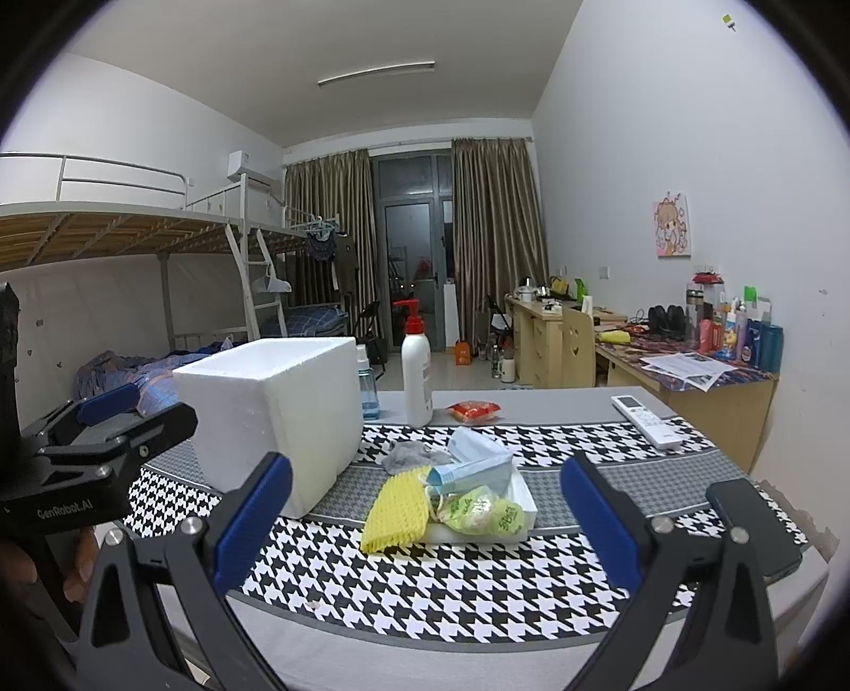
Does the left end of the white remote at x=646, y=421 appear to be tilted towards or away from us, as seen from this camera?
away from us
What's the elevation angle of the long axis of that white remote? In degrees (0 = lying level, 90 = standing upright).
1°
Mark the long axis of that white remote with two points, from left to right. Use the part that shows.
x=614, y=393 and x=677, y=450
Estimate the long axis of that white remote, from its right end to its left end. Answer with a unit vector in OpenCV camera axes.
[0.11, -0.20, 0.97]
